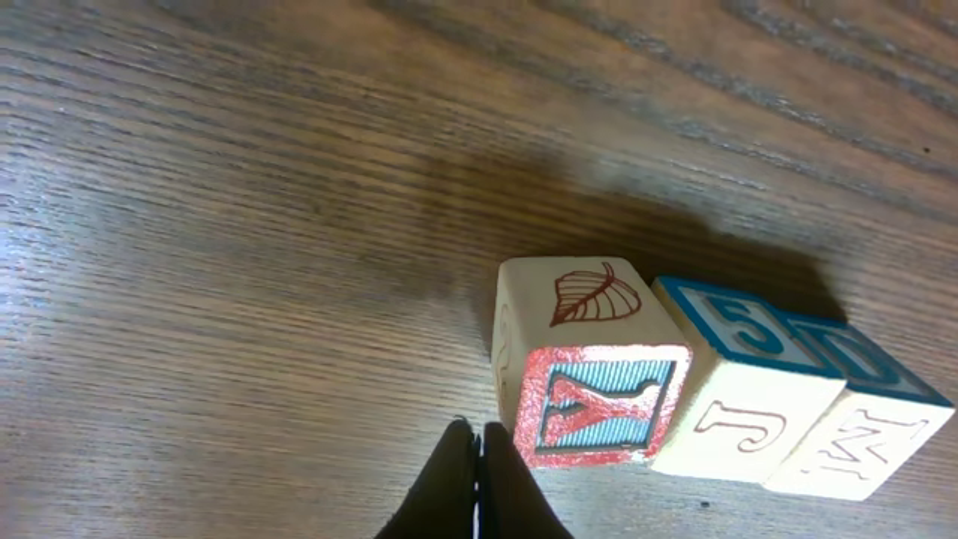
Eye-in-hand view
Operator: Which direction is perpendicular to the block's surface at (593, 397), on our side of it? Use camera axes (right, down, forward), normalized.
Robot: [0.10, 0.44, -0.89]
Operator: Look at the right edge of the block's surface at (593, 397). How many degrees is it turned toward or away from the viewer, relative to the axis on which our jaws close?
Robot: 6° away from the viewer
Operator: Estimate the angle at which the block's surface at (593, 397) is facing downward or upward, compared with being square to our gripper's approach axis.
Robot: 1° downward
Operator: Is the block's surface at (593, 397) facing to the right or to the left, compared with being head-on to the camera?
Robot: To the right
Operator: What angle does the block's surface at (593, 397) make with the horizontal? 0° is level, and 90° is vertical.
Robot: 4°
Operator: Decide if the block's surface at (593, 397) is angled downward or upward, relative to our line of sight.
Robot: Downward
